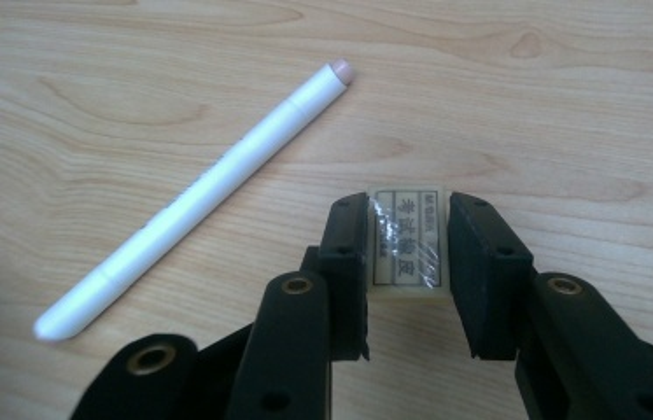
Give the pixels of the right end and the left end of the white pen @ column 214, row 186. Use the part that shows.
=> column 350, row 66 and column 41, row 339
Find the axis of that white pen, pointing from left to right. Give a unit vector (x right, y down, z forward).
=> x=0.71, y=-0.69, z=0.11
